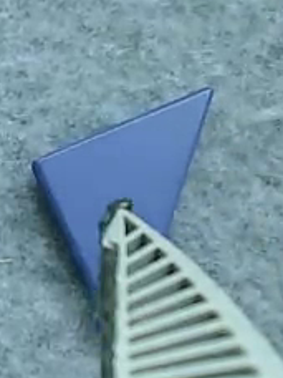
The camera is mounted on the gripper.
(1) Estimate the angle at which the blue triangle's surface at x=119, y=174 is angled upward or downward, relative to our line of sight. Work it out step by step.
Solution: Normal (right, down, forward): [0.21, -0.22, -0.95]
Result: upward by 14 deg
